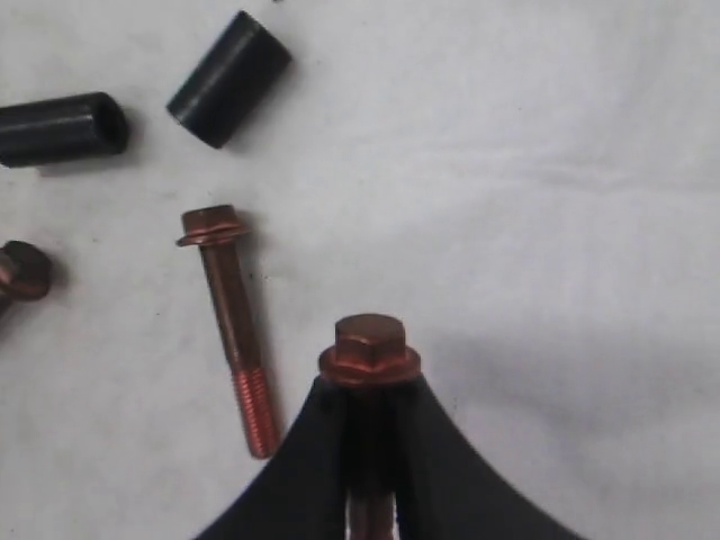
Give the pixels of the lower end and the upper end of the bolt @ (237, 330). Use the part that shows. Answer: (265, 458) and (209, 207)
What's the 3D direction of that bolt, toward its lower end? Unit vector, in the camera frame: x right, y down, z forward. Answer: (0.20, 0.97, 0.13)
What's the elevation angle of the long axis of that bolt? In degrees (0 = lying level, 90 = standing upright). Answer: 2°
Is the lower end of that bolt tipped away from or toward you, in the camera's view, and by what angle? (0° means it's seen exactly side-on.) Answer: 11° away from me
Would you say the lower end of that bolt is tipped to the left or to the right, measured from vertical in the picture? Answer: To the right
